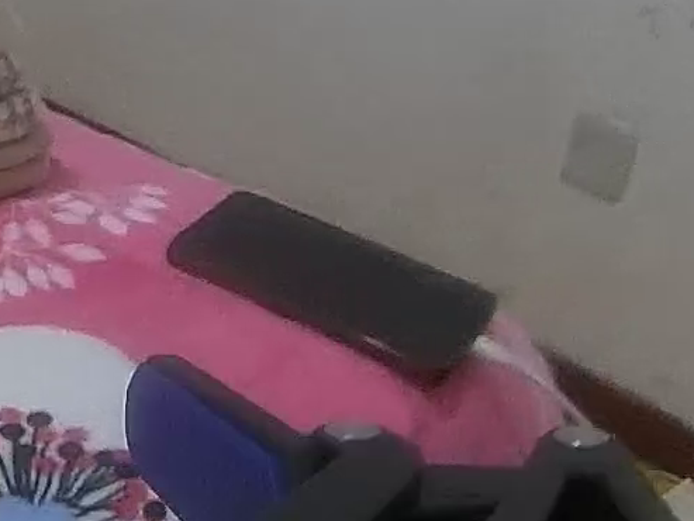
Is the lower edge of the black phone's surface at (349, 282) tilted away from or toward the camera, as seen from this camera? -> Toward
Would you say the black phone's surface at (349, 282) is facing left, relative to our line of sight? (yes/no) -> No
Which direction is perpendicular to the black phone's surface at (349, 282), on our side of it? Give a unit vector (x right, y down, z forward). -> x=0.11, y=-0.80, z=-0.59
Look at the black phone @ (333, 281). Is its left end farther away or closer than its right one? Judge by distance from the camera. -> Farther away
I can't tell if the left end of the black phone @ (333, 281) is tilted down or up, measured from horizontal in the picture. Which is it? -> Up
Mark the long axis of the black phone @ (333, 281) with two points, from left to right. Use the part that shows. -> (180, 212) and (483, 351)
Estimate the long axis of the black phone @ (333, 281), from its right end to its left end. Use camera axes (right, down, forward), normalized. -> x=-0.87, y=-0.37, z=0.33
